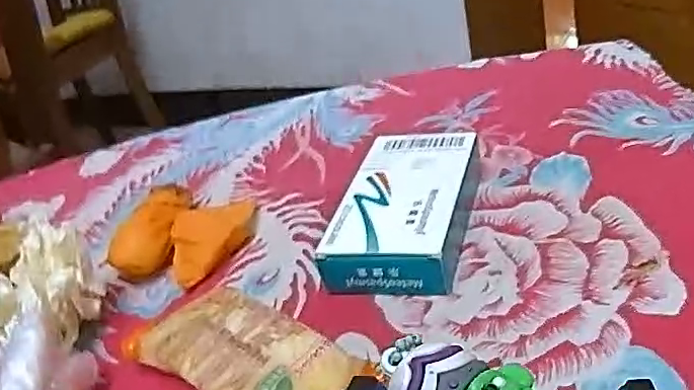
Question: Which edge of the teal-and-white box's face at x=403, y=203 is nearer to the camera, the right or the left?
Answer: the right edge

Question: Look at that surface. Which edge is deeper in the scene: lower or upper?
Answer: the upper edge

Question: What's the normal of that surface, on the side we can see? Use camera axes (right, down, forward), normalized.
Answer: x=-0.23, y=-0.83, z=-0.51

